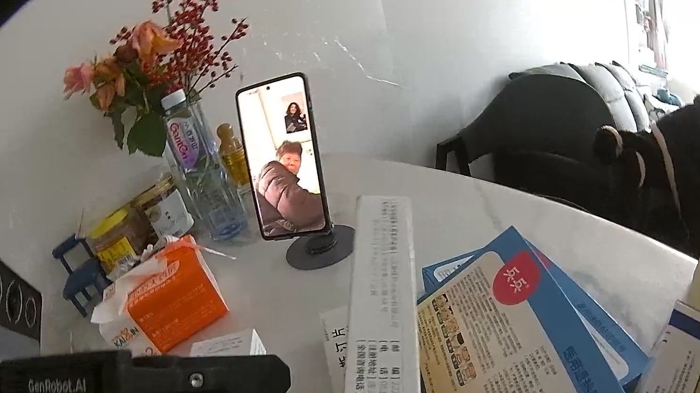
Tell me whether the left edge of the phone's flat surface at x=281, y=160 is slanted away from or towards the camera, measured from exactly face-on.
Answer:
away
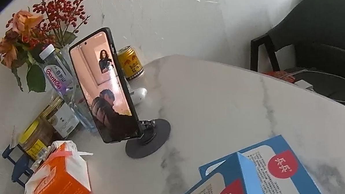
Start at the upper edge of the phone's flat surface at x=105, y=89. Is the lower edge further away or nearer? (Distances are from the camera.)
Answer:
further away
